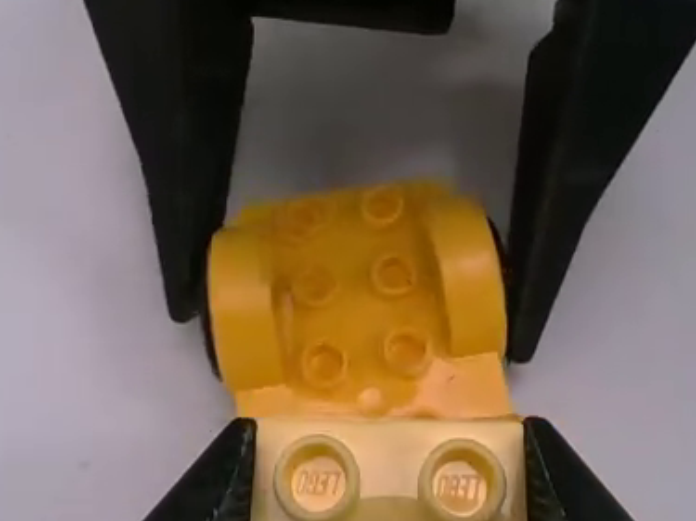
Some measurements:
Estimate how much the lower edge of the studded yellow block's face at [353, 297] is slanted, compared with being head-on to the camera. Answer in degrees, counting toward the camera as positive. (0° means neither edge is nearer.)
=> 14
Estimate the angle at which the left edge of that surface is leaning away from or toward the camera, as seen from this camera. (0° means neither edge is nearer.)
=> away from the camera by 3°
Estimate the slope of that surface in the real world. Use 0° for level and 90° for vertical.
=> 9°
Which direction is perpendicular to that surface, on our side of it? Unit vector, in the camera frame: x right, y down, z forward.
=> (-0.06, -0.29, -0.95)
